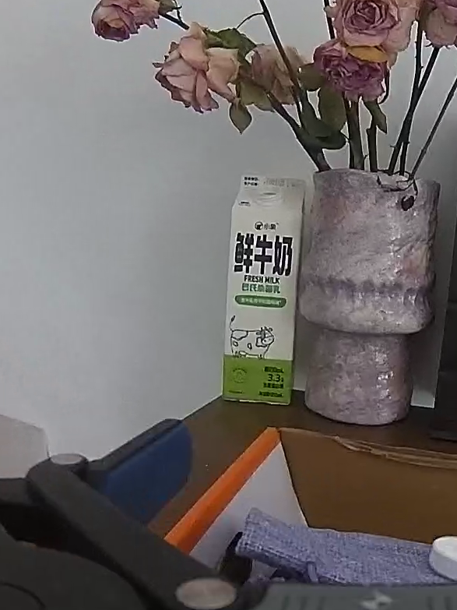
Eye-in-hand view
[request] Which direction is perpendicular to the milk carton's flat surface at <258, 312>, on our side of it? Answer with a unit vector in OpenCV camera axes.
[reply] x=-0.19, y=0.12, z=-0.98
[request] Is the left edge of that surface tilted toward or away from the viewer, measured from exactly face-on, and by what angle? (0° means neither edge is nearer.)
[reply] 8 degrees away from the viewer
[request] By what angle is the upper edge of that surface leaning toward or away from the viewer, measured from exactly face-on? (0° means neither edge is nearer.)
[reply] 7 degrees toward the viewer
